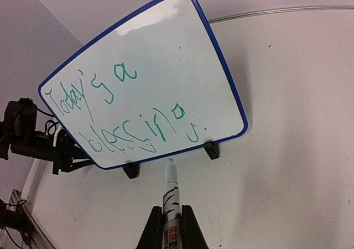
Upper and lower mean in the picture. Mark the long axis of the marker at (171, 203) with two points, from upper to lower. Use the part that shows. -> (170, 158) and (172, 248)
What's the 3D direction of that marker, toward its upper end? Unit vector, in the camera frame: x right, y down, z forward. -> (-0.04, -0.30, 0.95)
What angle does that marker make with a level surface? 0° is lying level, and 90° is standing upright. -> 33°
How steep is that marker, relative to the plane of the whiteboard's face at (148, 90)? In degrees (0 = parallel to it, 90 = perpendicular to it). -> 66°
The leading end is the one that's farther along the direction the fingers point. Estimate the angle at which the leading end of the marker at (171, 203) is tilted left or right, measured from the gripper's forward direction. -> 1° left
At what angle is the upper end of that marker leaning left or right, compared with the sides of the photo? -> 1° left
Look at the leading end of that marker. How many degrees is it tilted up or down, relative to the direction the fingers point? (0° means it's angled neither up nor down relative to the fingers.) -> 11° down
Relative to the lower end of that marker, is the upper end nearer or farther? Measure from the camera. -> farther
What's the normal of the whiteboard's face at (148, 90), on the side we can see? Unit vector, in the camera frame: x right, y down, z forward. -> (-0.13, 0.63, -0.77)
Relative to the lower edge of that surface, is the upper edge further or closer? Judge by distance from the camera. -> closer
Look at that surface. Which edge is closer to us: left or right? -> the right edge
